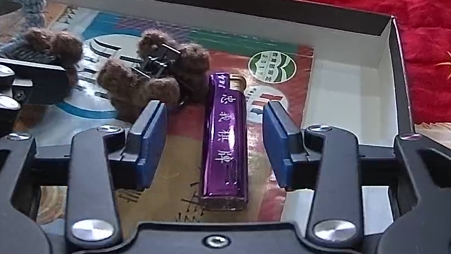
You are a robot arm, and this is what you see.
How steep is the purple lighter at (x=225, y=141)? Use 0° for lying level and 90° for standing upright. 1°
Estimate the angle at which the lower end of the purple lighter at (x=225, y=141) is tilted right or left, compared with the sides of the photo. left by 3°
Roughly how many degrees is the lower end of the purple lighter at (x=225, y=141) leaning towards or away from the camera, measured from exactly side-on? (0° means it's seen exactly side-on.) towards the camera by 40°
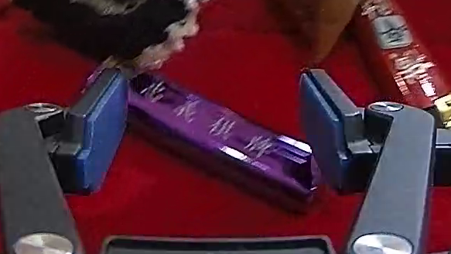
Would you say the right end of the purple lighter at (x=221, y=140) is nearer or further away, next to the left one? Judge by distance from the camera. nearer
